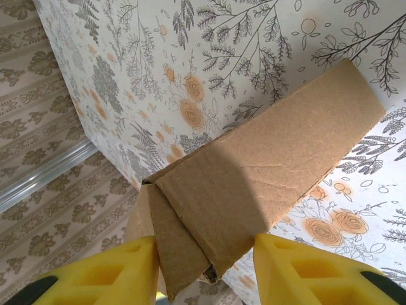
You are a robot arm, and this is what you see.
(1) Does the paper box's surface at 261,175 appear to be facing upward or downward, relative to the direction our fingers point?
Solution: up
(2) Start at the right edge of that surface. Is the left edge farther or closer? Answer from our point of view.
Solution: closer
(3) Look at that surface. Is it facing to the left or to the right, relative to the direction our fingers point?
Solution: right
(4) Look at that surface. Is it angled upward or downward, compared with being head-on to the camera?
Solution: up
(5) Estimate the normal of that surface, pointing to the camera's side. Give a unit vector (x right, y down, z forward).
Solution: (0.31, -0.26, -0.91)
